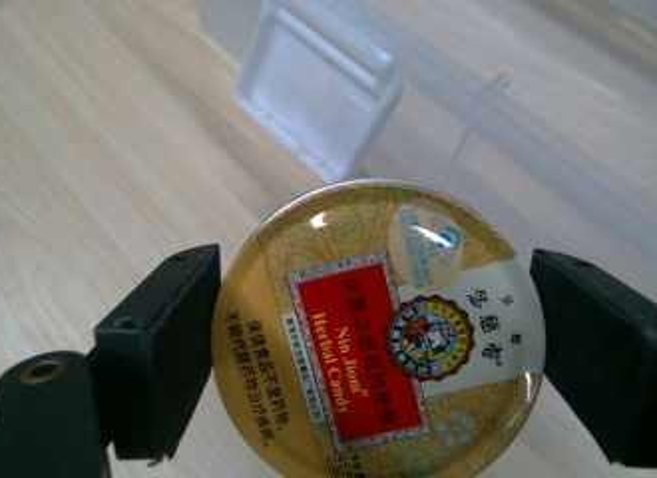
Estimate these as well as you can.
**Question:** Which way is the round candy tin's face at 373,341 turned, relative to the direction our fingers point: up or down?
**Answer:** up

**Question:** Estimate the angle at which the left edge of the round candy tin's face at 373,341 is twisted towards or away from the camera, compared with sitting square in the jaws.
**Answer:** away by 1 deg

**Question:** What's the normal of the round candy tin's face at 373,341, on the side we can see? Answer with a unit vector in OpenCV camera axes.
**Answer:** (-0.02, -0.03, -1.00)

